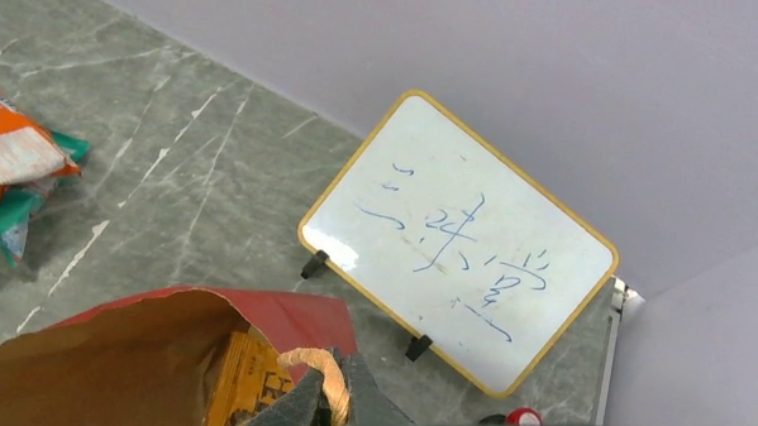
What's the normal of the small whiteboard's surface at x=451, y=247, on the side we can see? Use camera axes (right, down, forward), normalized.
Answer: [0.00, -0.12, -0.99]
